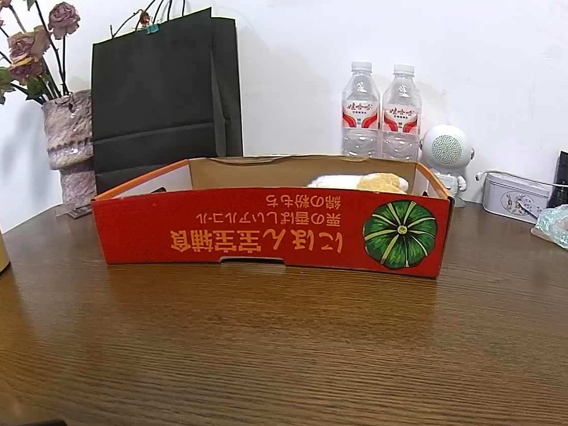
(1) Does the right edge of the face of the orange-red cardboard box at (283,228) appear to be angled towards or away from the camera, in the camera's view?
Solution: Towards the camera.
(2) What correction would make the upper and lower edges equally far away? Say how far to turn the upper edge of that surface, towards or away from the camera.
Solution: Turn it 21 degrees away from the camera.
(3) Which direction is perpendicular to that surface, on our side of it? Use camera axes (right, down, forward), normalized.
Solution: (-0.20, 0.31, -0.93)
